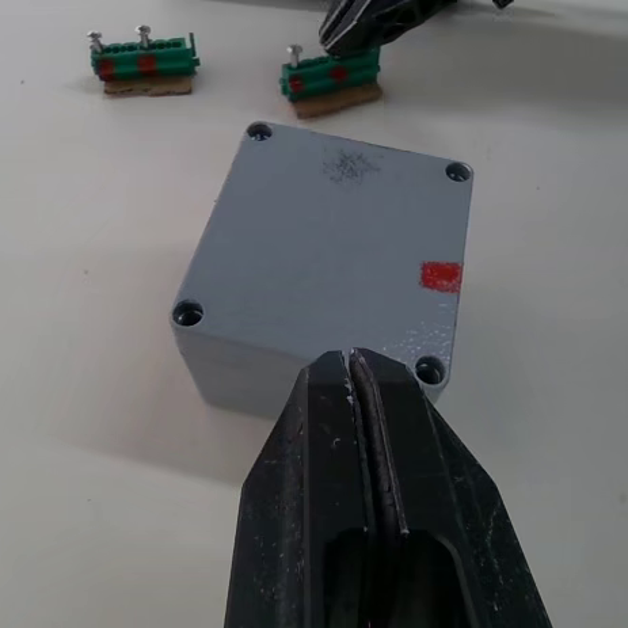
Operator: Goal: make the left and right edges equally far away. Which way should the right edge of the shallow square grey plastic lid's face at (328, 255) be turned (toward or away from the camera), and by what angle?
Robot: turn it toward the camera by 6 degrees
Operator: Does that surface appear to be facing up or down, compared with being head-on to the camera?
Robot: up
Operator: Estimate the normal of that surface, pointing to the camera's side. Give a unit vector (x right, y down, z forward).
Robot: x=0.06, y=-0.49, z=-0.87
